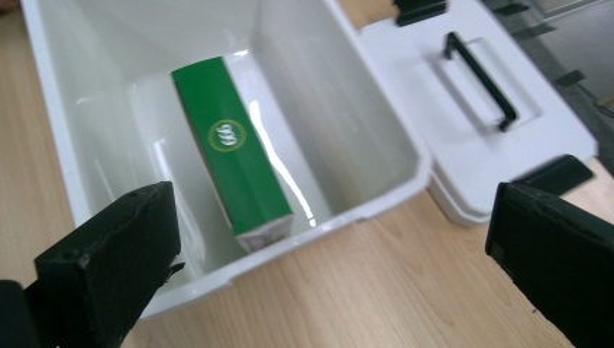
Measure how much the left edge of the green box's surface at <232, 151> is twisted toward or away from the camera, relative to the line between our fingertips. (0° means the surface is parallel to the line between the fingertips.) toward the camera by 1°
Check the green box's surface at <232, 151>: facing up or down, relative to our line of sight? up
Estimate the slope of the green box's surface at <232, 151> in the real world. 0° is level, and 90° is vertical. 4°
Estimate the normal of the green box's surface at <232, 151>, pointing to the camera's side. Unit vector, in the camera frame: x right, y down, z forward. [0.03, -0.36, -0.93]
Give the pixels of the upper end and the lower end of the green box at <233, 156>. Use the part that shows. <193, 64> and <271, 242>
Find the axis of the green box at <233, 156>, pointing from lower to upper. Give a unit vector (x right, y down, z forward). [-0.44, -0.84, 0.31]
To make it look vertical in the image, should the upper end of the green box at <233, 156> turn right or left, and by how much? turn it right by 24°
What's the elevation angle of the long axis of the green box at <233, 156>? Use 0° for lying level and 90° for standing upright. 3°
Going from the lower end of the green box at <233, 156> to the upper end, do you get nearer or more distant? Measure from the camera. more distant
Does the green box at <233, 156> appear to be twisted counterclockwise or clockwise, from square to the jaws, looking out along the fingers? counterclockwise
